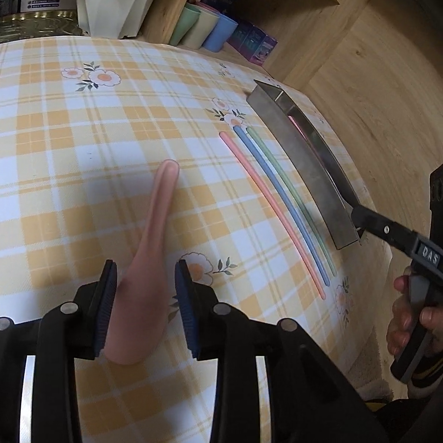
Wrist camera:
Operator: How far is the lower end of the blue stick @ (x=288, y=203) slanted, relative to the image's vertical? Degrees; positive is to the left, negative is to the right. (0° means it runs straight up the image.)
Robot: -30
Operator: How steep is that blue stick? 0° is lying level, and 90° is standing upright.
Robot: 0°
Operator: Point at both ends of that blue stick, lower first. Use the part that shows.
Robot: (x=328, y=286) and (x=235, y=126)
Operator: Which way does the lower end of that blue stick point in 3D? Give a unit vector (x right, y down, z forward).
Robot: (0.50, 0.86, -0.09)
